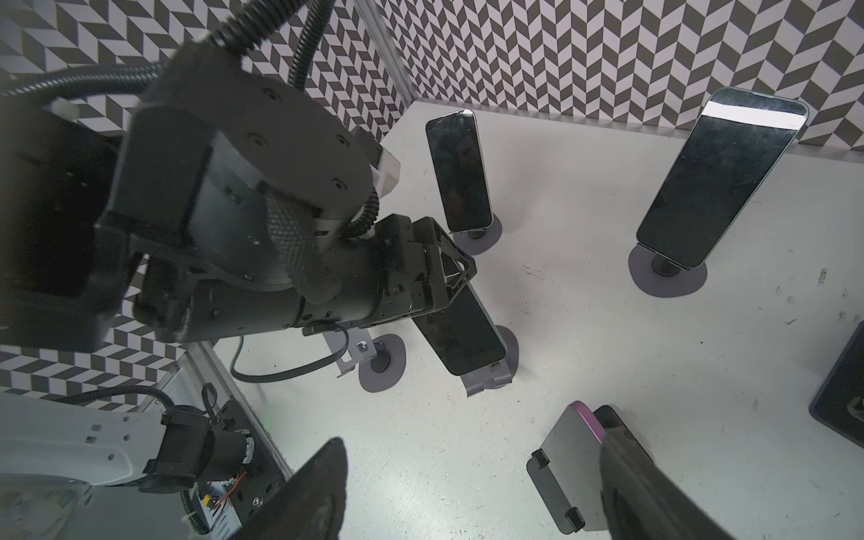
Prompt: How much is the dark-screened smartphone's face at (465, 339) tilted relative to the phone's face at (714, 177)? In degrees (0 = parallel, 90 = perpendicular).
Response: 45°

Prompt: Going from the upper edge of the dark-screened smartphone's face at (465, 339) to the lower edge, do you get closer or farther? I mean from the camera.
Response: farther

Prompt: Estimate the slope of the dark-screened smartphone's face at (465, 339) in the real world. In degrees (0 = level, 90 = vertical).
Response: 60°

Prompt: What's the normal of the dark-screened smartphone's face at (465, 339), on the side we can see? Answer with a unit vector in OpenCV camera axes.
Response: (-0.12, 0.45, -0.88)

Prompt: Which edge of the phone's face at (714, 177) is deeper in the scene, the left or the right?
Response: the left edge

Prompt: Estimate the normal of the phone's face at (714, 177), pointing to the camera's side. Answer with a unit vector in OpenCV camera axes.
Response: (-0.79, 0.27, -0.55)

